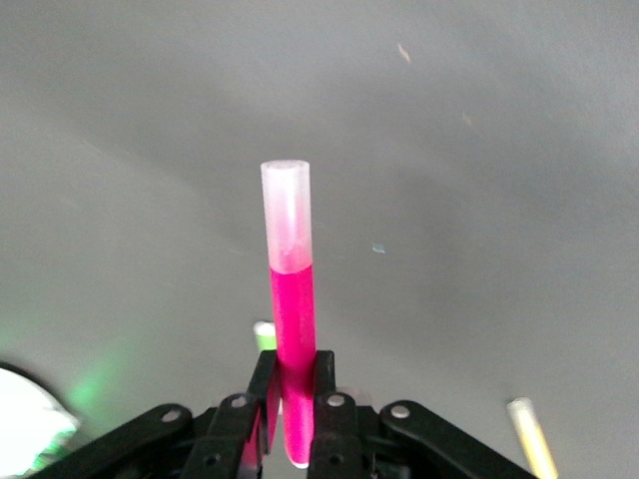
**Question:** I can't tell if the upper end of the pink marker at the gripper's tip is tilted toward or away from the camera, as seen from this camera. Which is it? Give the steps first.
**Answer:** Ends: upper (286, 160); lower (301, 467)
Axis, lower to upper (right, down, forward): (-0.02, -0.93, -0.38)
Result: toward the camera

